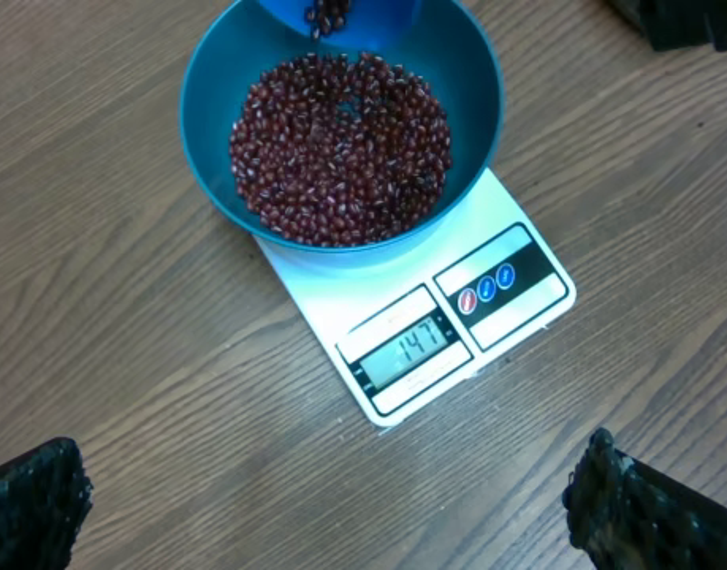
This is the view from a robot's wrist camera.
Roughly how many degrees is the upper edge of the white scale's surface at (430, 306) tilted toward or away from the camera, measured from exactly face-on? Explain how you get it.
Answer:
Normal (right, down, forward): [0.02, -0.16, -0.99]
Result: Away from the camera by 7 degrees
